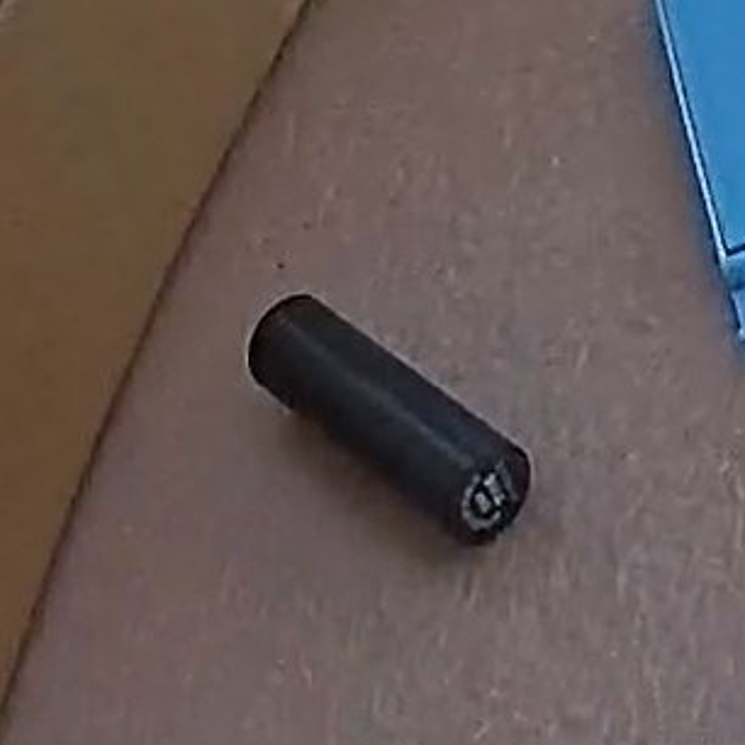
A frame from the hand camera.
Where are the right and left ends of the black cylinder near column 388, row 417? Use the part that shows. column 516, row 517 and column 262, row 315
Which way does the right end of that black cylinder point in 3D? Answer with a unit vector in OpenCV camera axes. [0.61, 0.45, -0.65]
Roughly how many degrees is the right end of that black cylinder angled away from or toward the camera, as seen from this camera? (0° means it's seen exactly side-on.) toward by 39 degrees
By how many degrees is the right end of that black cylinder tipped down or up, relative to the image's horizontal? down by 38 degrees
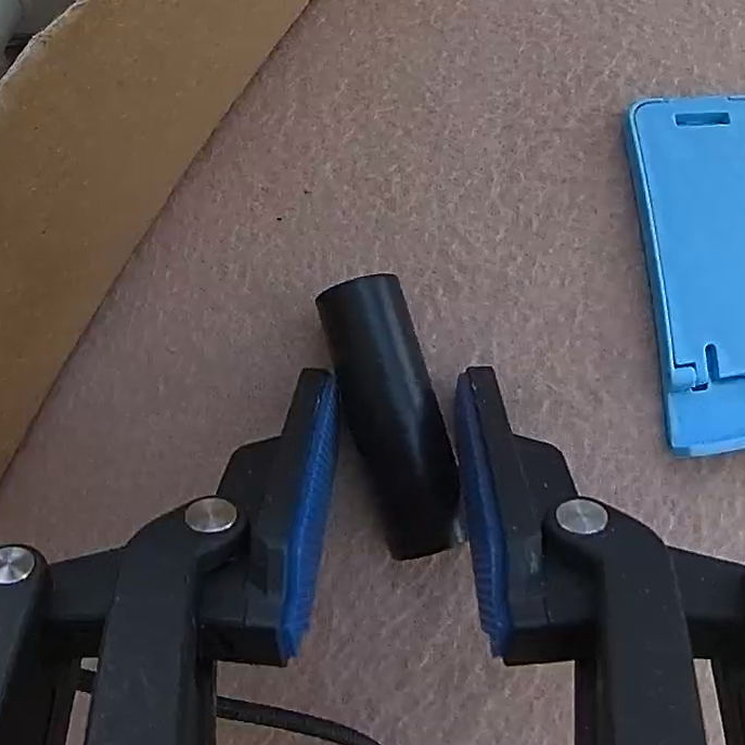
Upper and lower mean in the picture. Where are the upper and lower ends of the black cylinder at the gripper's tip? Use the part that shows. column 354, row 278 and column 434, row 553
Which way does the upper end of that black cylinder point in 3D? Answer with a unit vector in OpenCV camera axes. [-0.27, -0.96, 0.04]
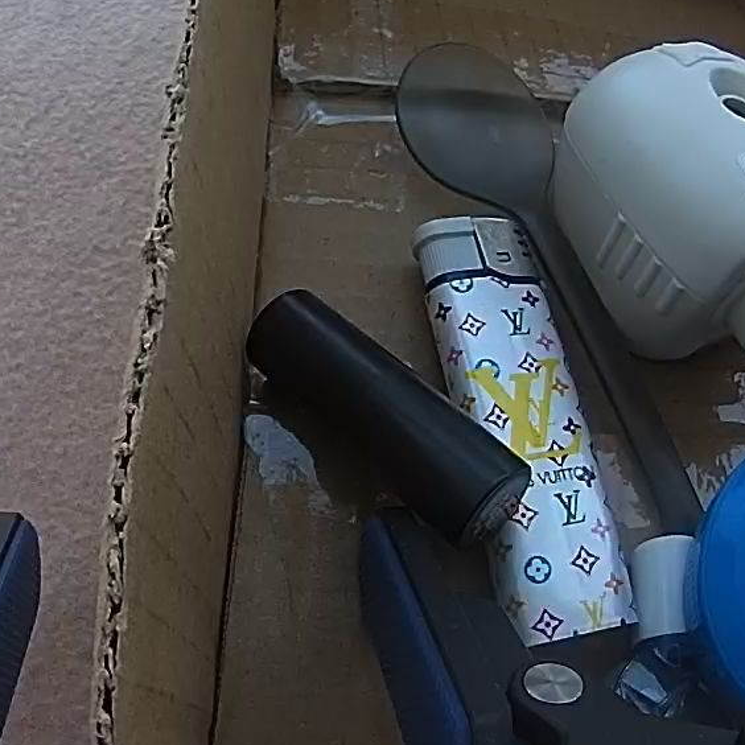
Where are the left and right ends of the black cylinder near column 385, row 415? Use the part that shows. column 264, row 306 and column 504, row 524
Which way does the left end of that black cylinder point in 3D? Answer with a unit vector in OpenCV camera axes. [-0.67, -0.58, 0.46]
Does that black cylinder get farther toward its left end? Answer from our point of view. yes
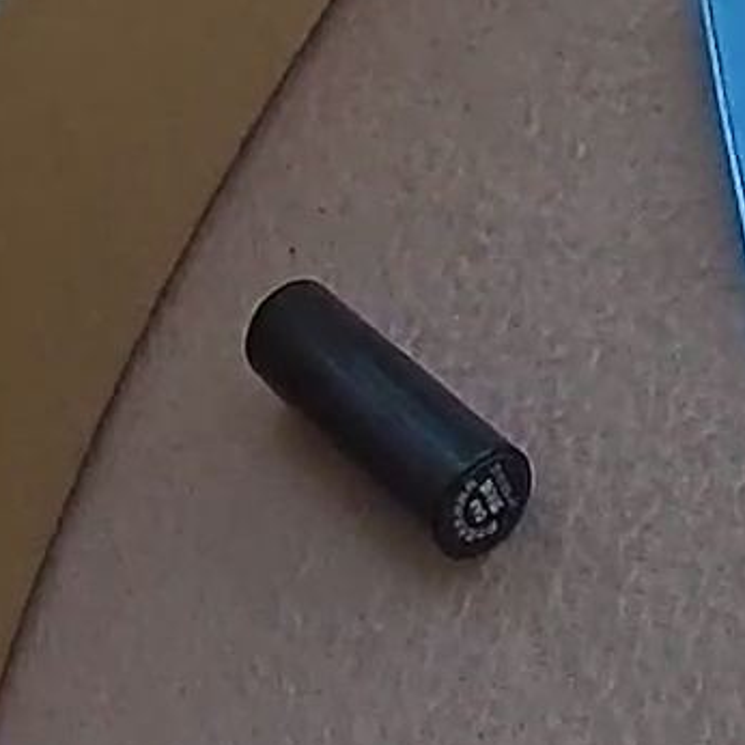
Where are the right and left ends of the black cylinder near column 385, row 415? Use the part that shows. column 512, row 526 and column 262, row 301
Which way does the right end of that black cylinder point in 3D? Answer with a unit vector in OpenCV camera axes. [0.57, 0.48, -0.67]
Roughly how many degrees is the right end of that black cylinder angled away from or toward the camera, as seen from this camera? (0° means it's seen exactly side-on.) toward by 41 degrees
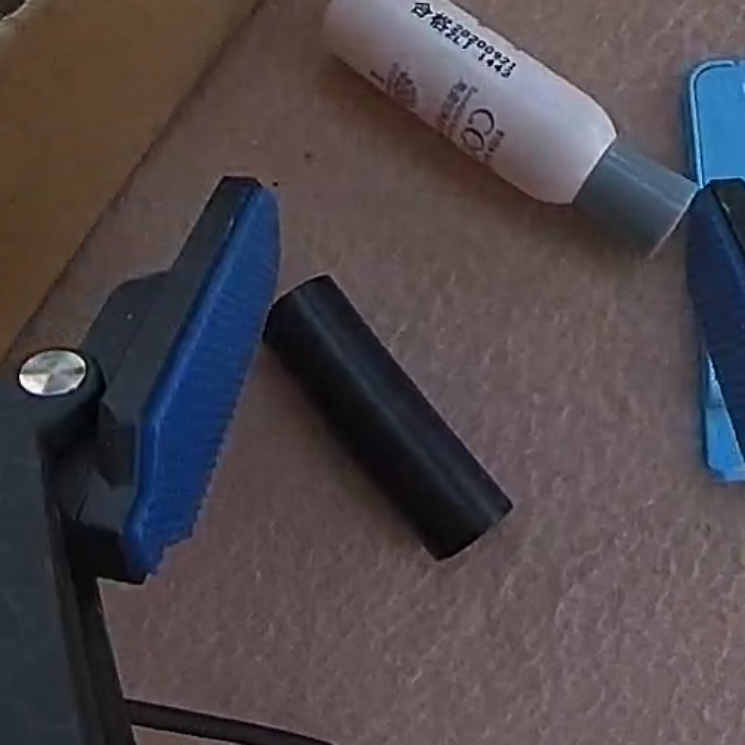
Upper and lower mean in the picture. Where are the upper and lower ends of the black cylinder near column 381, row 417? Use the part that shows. column 285, row 291 and column 482, row 538
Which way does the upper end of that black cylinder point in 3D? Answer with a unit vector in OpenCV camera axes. [-0.60, -0.80, 0.08]
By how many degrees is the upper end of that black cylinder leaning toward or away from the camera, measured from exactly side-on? away by 2 degrees
